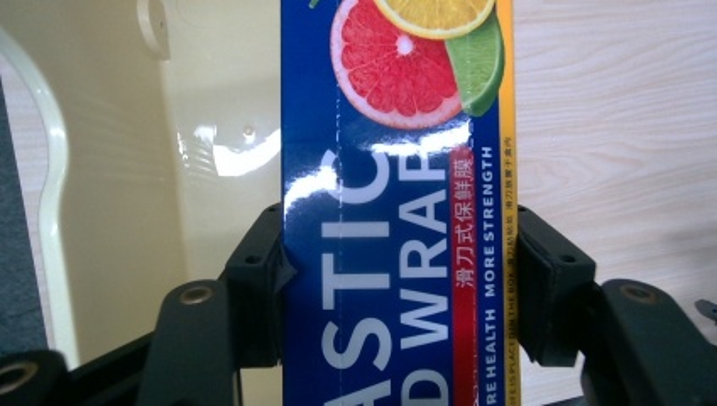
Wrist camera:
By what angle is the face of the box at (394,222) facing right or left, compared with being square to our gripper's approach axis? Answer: right by 2°
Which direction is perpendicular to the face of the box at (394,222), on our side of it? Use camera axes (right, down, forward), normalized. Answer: x=0.03, y=-0.04, z=-1.00
